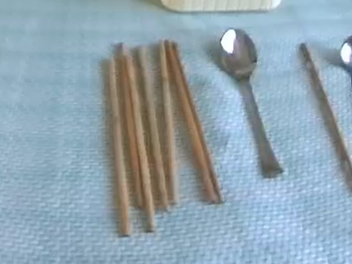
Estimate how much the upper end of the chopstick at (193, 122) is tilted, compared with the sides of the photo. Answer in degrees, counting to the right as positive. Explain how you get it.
Ends: upper (169, 39); lower (216, 204)
Result: -16
